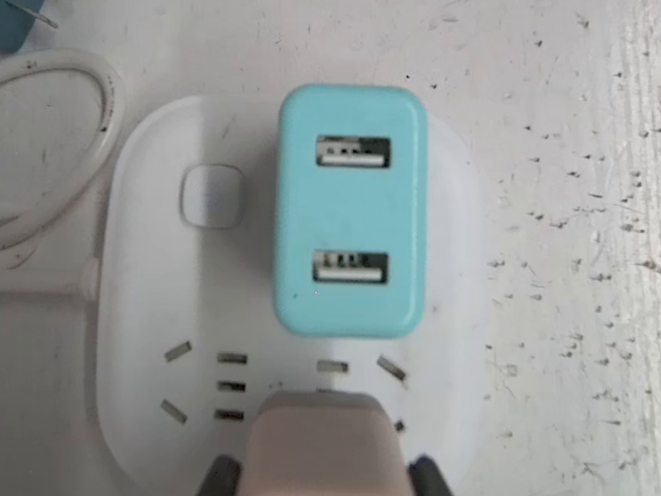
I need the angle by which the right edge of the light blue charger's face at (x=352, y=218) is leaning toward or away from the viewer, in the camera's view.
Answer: Away by 3 degrees
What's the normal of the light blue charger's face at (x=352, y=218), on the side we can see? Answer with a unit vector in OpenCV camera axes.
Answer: x=0.01, y=0.05, z=-1.00
